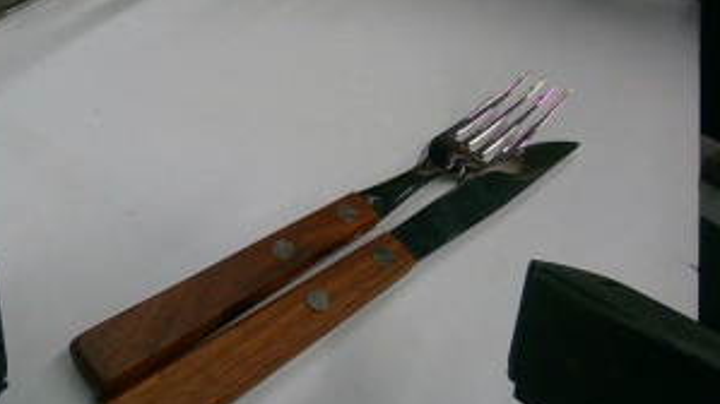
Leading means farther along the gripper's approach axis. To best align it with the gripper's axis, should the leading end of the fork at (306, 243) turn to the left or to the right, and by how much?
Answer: turn it 51° left
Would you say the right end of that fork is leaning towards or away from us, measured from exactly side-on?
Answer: away
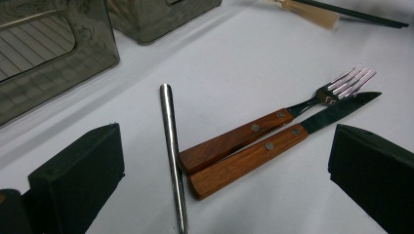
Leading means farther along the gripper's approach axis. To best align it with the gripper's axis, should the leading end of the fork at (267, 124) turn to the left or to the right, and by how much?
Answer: turn it 58° left
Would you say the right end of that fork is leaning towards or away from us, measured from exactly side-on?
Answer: away
